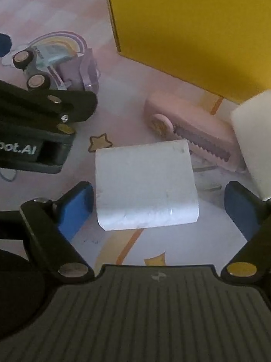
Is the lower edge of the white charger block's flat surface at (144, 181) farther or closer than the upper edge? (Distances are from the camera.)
closer
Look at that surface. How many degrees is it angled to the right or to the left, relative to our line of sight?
6° left
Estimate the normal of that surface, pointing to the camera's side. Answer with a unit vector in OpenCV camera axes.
[-0.13, -0.33, -0.93]
